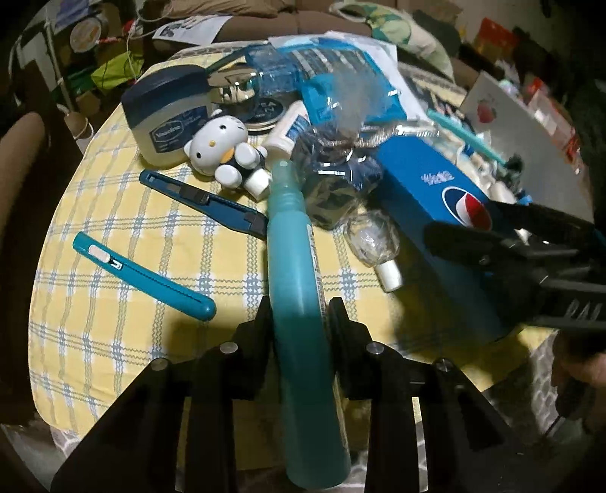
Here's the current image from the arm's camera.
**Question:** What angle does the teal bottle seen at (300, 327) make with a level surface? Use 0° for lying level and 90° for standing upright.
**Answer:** 3 degrees

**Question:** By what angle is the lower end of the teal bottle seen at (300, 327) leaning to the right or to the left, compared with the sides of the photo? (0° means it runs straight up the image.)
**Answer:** 7 degrees right

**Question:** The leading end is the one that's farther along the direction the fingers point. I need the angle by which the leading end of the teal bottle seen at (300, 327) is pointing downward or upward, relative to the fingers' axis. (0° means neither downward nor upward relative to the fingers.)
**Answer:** 45 degrees up

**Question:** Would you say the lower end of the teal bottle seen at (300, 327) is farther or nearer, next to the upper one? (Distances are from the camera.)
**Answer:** nearer

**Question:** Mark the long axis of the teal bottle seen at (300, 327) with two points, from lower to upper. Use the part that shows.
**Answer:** (323, 488) and (280, 159)

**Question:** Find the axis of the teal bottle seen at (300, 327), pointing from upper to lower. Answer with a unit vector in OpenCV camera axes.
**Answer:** (0.13, 0.87, -0.48)

